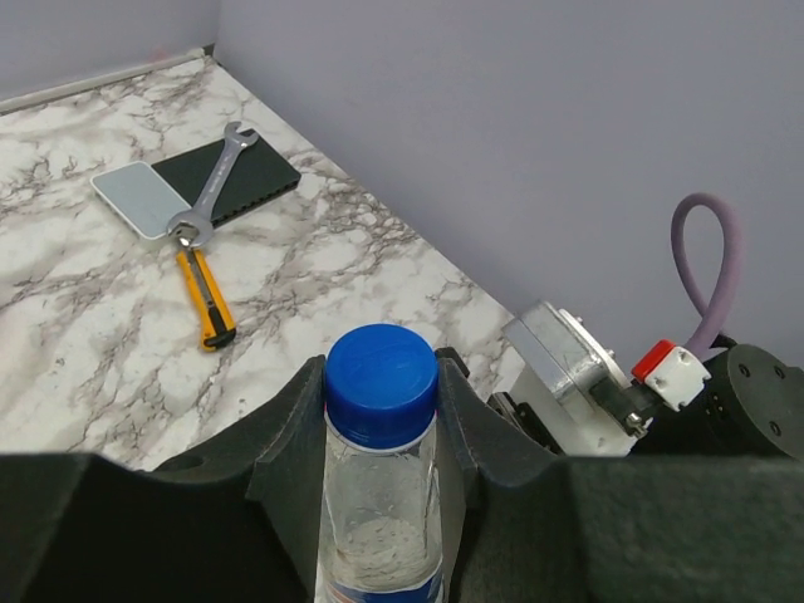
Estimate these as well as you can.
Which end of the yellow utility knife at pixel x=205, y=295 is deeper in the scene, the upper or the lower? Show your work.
Ends: lower x=226, y=346; upper x=184, y=242
Axis, upper to lower (right, down, forward): (0.47, 0.81, -0.35)
Result: the upper end
